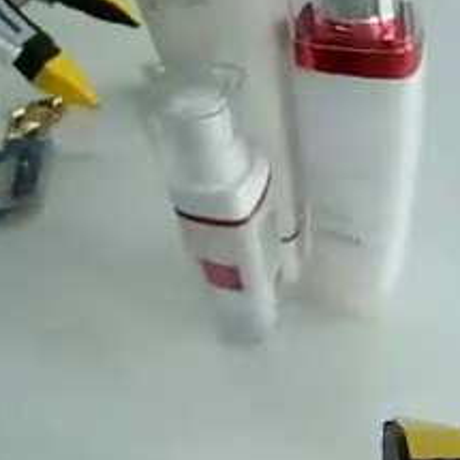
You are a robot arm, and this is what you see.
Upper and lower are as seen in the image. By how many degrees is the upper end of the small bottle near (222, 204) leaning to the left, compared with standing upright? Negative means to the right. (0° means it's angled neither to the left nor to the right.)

2

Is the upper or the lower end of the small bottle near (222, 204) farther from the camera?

the lower end

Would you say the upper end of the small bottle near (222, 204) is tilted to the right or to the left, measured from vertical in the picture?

to the left

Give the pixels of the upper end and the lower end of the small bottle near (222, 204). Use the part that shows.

(176, 70) and (261, 340)

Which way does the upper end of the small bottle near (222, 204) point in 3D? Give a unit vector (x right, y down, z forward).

[-0.22, -0.71, -0.66]

